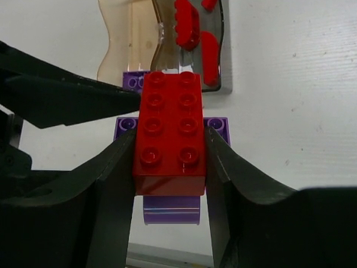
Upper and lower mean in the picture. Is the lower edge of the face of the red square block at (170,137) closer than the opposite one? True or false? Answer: true
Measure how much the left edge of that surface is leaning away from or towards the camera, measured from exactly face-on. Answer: 0°
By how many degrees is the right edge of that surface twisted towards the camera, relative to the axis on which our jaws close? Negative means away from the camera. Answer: -3
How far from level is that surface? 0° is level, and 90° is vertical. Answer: 44°
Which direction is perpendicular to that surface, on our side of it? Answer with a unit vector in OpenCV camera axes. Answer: (0.03, -0.58, -0.82)
